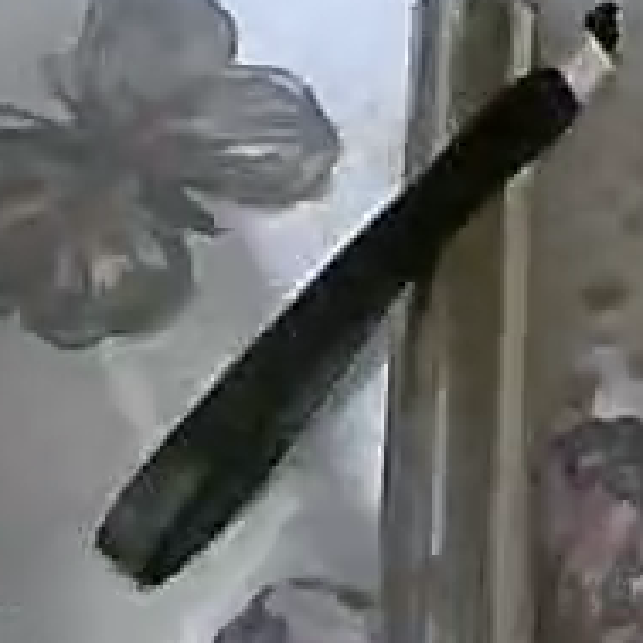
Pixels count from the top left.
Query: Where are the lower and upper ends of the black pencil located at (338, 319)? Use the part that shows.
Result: (111, 567) and (558, 63)
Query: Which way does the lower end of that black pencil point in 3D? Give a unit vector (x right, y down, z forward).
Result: [-0.64, 0.75, -0.16]
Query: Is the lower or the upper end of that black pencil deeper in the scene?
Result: upper
